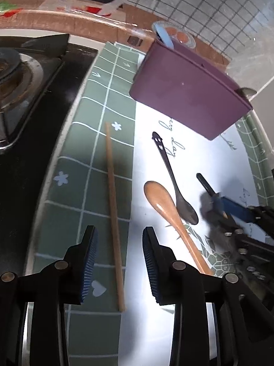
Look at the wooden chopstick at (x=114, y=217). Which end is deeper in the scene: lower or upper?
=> upper
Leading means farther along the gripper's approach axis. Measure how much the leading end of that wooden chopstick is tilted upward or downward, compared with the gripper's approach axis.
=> 52° up
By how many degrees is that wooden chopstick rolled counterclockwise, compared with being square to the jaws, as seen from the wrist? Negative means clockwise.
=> 6
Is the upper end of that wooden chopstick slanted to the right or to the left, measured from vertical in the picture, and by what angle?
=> 5° left
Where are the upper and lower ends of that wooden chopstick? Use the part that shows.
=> (x=107, y=122) and (x=122, y=311)
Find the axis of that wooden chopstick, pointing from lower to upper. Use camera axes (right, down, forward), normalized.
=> (-0.12, -0.92, 0.37)
